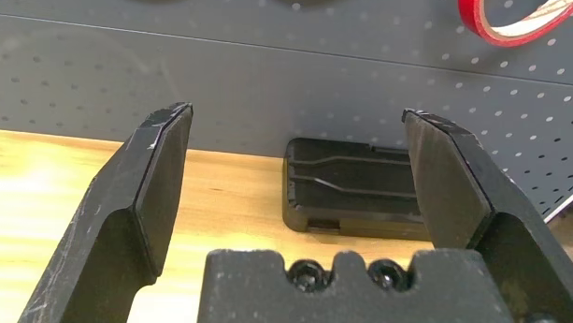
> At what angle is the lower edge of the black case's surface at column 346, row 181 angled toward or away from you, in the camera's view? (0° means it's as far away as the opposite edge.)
35 degrees toward.
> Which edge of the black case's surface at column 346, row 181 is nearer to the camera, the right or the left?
Left.
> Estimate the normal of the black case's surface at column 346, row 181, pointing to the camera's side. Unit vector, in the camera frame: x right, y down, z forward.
(0.15, -0.59, -0.79)
